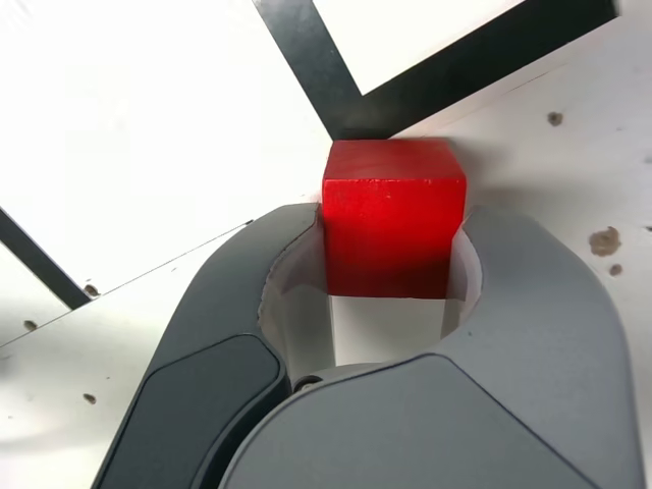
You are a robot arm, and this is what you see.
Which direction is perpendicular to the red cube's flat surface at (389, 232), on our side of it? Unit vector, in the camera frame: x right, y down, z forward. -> (-0.16, 0.38, -0.91)
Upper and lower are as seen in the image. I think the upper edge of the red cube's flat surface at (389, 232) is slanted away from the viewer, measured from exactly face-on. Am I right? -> No
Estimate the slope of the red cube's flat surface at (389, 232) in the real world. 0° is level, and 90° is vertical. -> 8°
